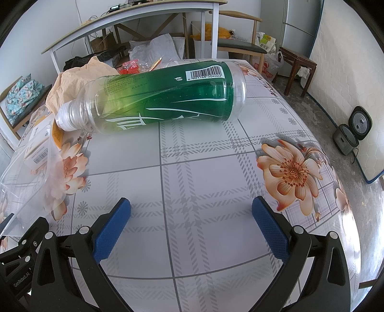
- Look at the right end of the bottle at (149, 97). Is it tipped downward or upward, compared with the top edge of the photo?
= upward
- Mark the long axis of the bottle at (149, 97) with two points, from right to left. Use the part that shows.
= (245, 92) and (56, 121)
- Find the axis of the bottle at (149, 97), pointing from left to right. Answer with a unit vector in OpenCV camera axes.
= x=0.99, y=-0.09, z=0.05
